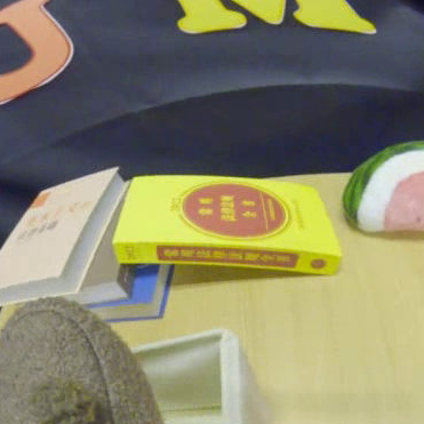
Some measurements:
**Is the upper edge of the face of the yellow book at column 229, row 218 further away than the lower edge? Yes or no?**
Yes

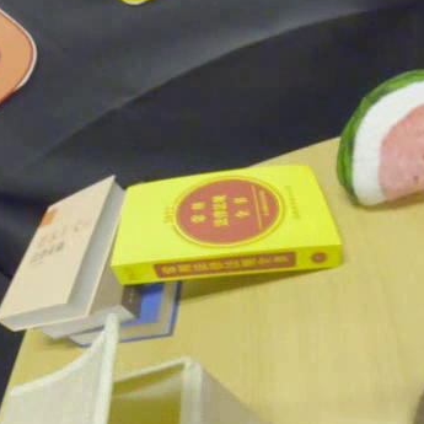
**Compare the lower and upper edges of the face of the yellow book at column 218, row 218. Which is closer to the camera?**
The lower edge

